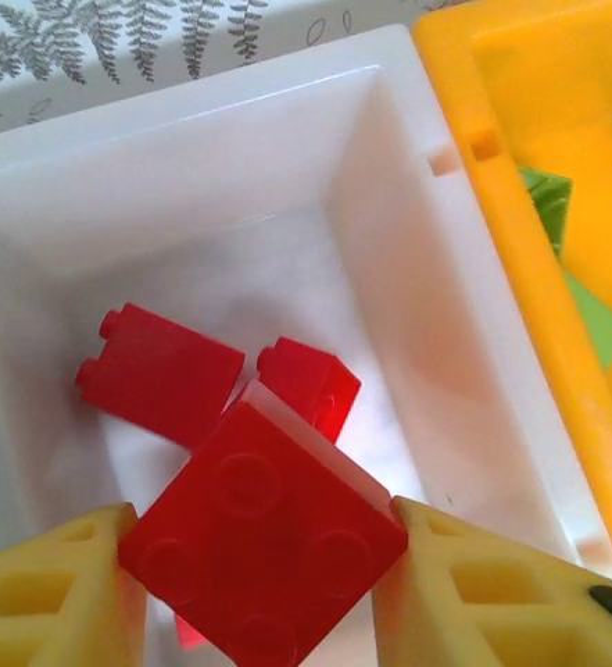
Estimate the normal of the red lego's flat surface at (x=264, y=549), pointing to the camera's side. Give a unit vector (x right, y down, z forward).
x=0.09, y=0.03, z=-1.00
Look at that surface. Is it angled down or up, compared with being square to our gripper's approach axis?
up
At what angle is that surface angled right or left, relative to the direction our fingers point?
1 degree left
